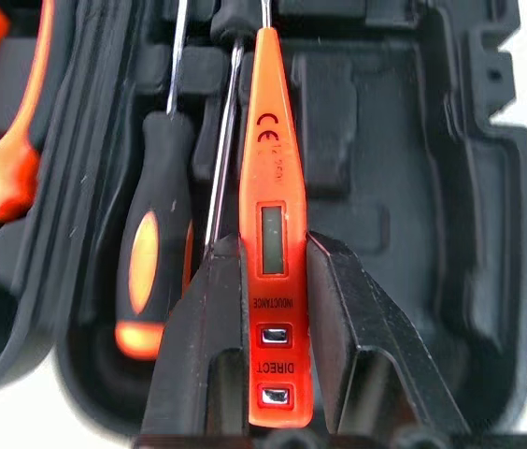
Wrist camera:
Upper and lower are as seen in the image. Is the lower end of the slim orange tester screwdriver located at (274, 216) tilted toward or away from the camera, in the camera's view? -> Toward.
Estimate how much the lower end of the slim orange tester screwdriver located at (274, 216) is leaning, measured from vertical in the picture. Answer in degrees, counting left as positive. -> -2
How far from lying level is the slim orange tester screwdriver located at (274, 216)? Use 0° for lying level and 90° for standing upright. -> 6°.
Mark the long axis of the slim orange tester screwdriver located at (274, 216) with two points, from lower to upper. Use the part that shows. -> (283, 427) and (265, 0)
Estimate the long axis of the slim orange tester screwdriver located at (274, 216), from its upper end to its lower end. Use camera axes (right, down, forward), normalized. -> x=0.03, y=0.98, z=-0.20
